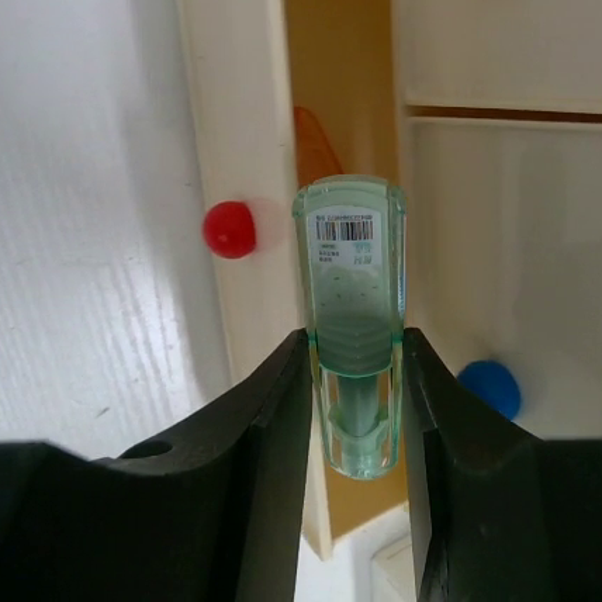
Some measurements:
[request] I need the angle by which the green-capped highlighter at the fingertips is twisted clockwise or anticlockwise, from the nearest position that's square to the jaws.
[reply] 1° anticlockwise
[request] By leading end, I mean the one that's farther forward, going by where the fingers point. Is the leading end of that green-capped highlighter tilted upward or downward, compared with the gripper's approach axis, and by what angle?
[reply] 62° up
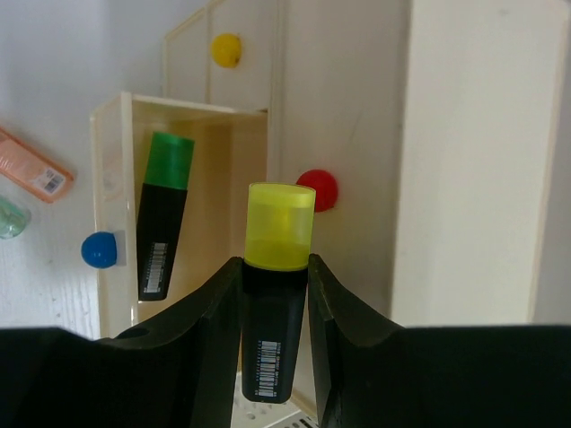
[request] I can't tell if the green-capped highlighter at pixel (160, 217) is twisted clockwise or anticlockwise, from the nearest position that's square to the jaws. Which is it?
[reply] Clockwise
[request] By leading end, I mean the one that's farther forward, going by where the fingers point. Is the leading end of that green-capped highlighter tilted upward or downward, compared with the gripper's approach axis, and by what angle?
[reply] 49° up
